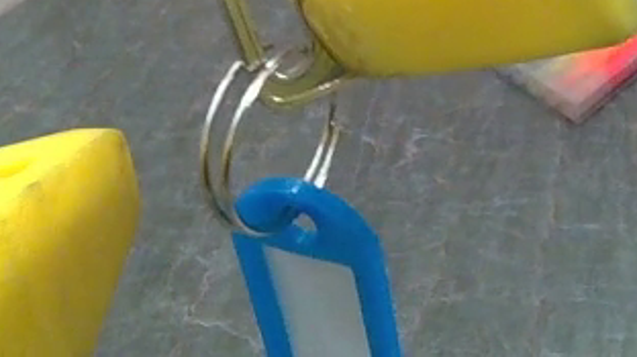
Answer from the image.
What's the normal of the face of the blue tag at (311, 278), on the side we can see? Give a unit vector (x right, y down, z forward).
(-0.18, 0.64, -0.75)

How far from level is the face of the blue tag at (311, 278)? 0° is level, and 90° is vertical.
82 deg

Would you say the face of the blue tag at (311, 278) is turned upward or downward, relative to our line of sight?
Down

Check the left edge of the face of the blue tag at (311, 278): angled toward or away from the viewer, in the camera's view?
Away

